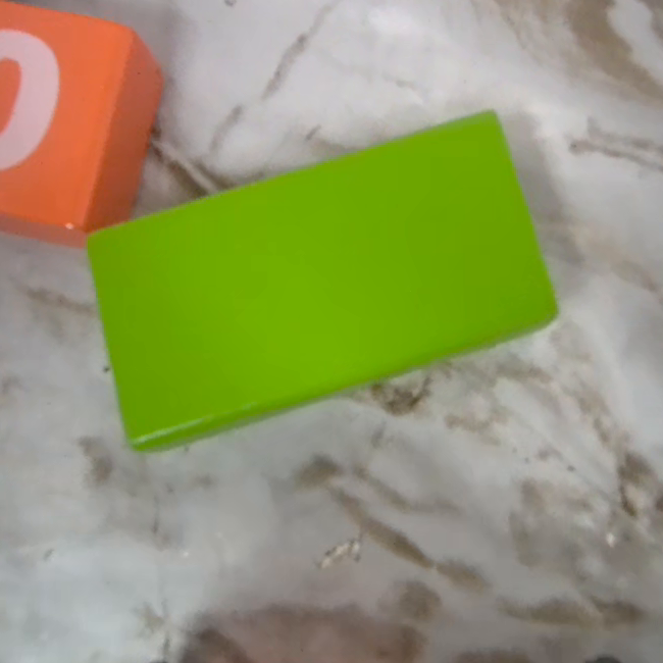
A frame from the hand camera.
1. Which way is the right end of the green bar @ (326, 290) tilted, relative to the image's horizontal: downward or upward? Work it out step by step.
Ends: right (538, 228); left (105, 355)
Result: upward
